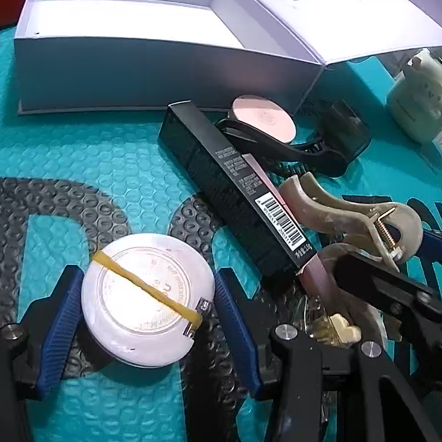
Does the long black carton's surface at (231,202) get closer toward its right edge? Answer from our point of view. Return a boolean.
True

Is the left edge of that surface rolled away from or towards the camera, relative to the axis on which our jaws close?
Away from the camera

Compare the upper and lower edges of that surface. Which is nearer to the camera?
The upper edge

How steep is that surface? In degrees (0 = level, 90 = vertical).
84°

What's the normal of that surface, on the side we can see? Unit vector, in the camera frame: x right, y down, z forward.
x=-0.67, y=0.34, z=-0.66

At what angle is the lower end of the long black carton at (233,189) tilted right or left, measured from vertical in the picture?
37° right

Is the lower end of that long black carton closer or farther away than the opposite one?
Closer

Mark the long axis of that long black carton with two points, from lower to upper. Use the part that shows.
(293,274) and (167,106)

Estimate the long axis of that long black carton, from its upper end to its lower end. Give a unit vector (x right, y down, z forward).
x=0.57, y=0.80, z=-0.18

